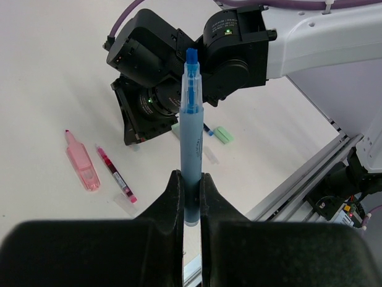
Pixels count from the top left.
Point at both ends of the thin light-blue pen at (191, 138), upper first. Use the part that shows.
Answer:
(191, 48) and (191, 226)
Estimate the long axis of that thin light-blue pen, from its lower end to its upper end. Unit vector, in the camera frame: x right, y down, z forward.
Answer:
x=0.00, y=-0.86, z=-0.51
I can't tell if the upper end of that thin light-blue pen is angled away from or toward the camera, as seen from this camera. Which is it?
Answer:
Toward the camera
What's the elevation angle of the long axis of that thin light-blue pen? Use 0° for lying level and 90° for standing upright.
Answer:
58°
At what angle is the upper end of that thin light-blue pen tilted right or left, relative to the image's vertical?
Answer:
0°
